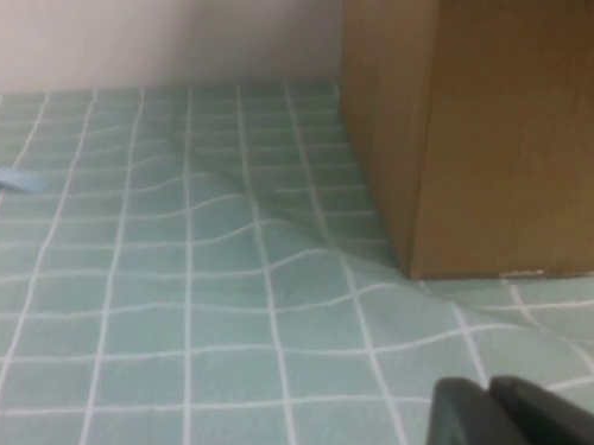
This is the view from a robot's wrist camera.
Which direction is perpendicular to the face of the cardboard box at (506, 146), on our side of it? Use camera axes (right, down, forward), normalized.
x=0.02, y=0.54, z=-0.84
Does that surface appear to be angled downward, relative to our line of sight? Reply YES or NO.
YES
